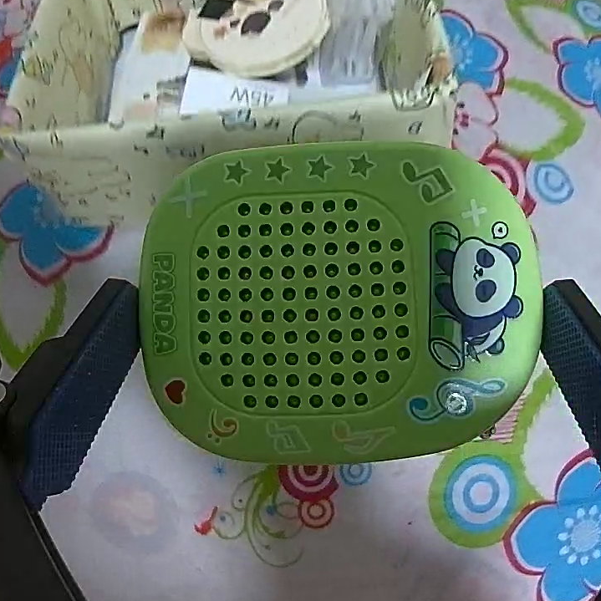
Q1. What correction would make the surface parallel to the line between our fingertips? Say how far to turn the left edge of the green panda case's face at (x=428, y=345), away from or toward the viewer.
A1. turn it 1 degree toward the viewer

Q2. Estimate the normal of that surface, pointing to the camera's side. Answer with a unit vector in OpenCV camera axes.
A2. (-0.09, -0.02, -1.00)

